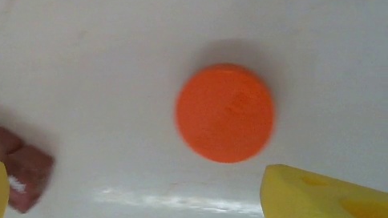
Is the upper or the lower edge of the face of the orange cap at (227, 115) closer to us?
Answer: Upper
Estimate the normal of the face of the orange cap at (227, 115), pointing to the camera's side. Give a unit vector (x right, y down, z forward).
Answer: x=-0.18, y=0.25, z=-0.95
